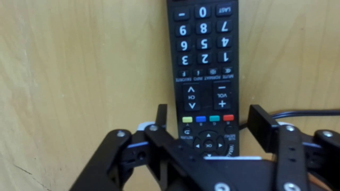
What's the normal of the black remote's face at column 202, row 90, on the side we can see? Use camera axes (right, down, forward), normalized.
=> (-0.11, 0.27, -0.96)
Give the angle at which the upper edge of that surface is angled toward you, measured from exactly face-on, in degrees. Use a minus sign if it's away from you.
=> 14
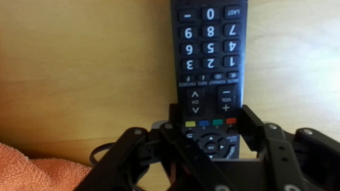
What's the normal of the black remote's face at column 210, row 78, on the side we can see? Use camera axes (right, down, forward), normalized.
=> (0.02, 0.35, -0.94)
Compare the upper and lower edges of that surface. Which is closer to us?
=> the upper edge
